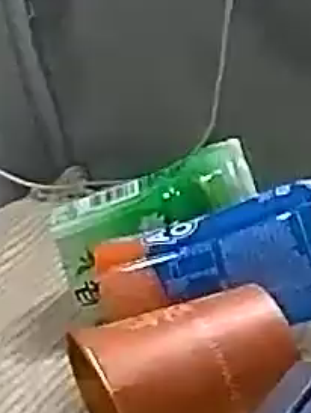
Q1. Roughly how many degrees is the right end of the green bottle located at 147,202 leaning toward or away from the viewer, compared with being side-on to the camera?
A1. 8° toward the viewer.

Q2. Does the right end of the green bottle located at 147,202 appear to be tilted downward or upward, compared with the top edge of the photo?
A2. Upward.

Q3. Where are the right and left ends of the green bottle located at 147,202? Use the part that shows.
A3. 249,165 and 47,240

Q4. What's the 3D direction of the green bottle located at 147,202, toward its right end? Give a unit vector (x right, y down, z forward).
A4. (0.93, -0.33, -0.14)

